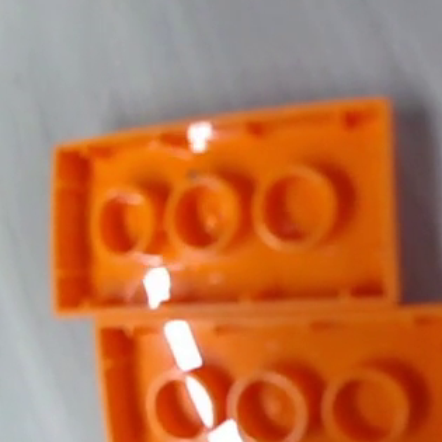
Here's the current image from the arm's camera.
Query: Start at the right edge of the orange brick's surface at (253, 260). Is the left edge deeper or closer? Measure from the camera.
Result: deeper
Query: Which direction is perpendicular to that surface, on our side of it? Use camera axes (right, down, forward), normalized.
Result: (-0.40, -0.08, -0.91)
